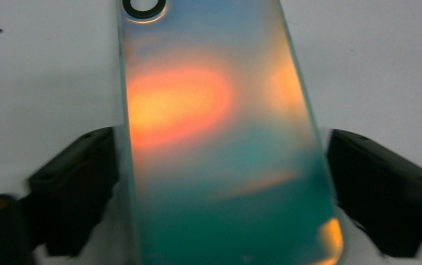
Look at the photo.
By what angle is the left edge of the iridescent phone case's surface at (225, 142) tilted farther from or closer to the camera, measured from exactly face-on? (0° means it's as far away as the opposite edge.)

Closer by 7°

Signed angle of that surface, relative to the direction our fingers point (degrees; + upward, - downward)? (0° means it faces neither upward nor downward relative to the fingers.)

30

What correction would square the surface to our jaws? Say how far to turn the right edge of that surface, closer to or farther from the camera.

0°

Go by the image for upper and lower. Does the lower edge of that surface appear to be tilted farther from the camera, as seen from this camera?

No

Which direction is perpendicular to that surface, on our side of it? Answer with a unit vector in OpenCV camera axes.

[0.05, -0.22, -0.97]

